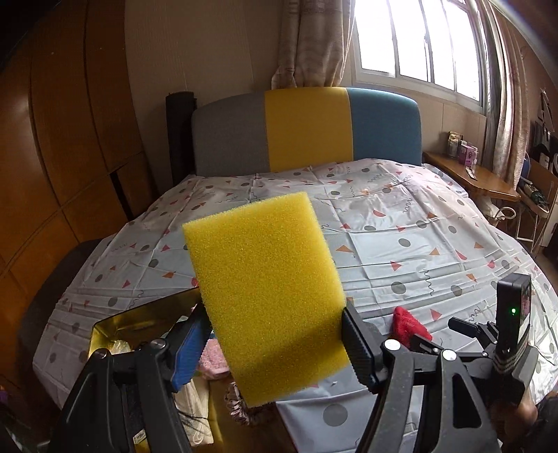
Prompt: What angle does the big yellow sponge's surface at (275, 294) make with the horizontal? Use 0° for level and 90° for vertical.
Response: 48°.

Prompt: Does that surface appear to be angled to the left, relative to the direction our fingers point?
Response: No.

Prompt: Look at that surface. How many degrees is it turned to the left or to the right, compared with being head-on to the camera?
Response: Right by 9°.

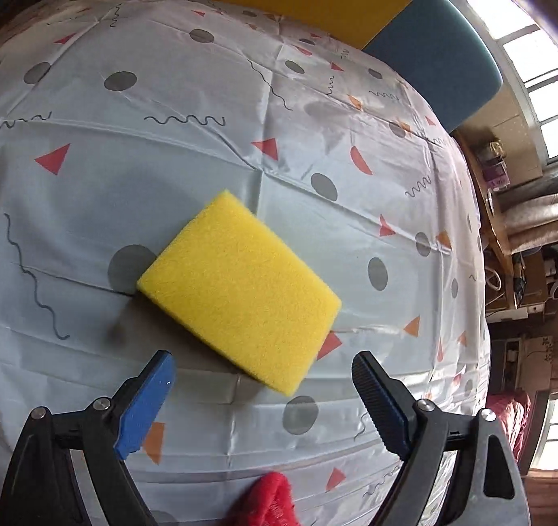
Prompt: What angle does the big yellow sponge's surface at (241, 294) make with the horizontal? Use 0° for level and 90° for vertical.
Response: 3°.

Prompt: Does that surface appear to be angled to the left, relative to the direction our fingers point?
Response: No.

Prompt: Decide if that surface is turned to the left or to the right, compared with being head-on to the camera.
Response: Right.

